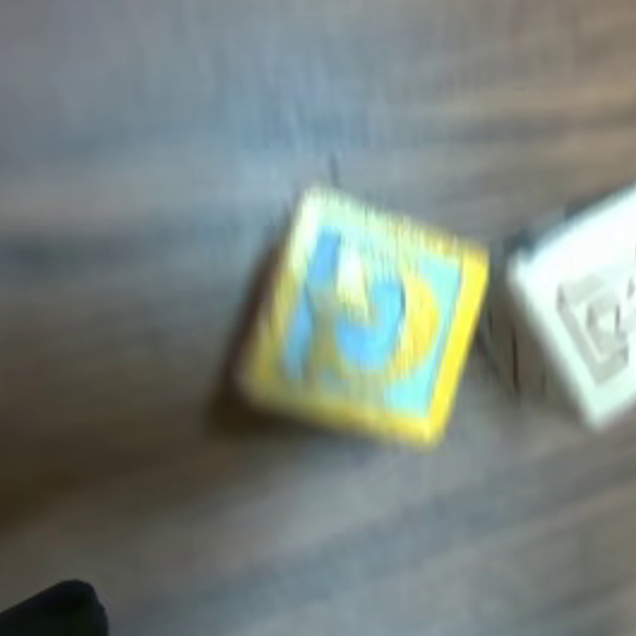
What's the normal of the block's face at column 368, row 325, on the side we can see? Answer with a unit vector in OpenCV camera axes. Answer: x=0.13, y=-0.02, z=-0.99
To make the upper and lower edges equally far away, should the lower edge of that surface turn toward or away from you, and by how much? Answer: Turn it 1 deg away from me
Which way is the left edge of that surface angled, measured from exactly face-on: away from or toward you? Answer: Toward
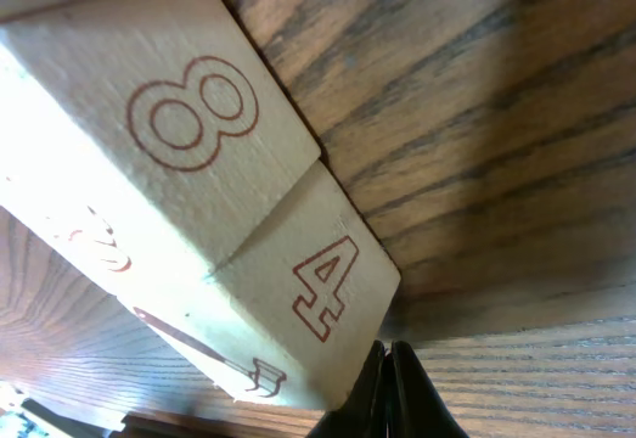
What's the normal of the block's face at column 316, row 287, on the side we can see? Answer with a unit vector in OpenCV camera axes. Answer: x=0.68, y=-0.18, z=-0.71
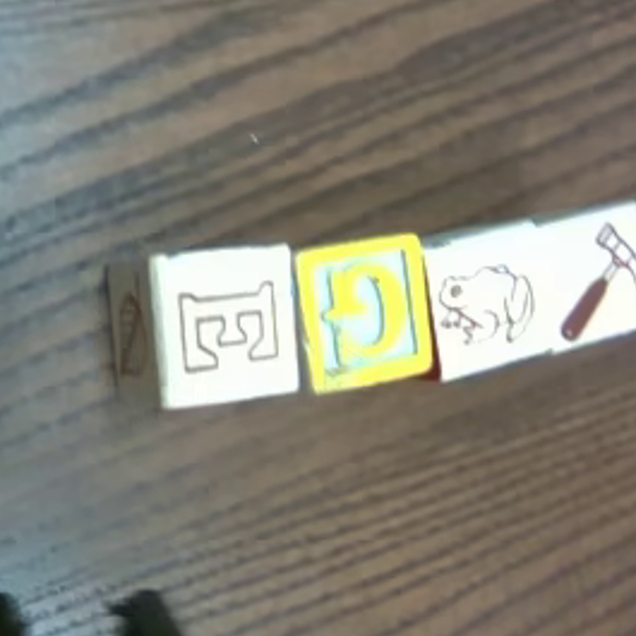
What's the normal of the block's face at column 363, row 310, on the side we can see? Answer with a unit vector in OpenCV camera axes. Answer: x=0.54, y=-0.01, z=-0.84
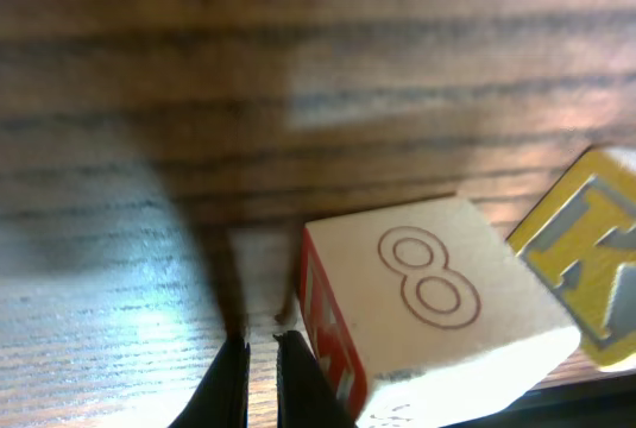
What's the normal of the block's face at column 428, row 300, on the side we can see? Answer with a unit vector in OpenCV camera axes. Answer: x=0.04, y=-0.67, z=-0.74
